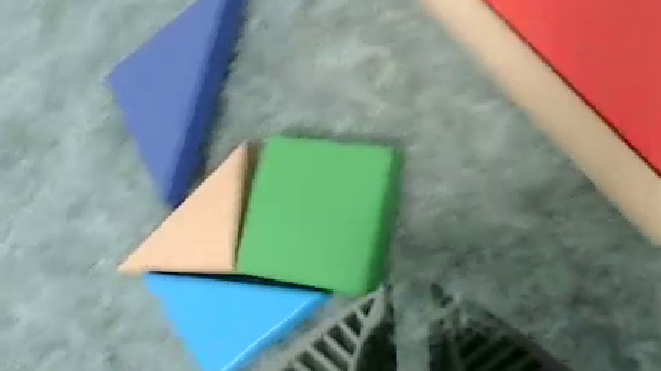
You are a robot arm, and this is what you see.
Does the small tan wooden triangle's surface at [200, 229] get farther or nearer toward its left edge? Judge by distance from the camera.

Farther.

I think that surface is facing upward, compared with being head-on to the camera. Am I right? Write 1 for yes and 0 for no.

1

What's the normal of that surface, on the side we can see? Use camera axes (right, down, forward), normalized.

(-0.48, -0.30, -0.83)

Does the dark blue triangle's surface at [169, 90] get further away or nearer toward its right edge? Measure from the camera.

Nearer.

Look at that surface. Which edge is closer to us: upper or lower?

The lower edge.

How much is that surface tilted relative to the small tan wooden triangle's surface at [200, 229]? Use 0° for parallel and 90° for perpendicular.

10 deg.

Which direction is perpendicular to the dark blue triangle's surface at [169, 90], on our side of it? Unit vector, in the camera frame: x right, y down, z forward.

(-0.49, -0.13, -0.86)

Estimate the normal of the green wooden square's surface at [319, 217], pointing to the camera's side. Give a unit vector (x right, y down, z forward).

(-0.41, -0.24, -0.88)

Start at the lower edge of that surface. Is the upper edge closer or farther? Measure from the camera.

Farther.

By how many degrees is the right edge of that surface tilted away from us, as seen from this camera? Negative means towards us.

-26

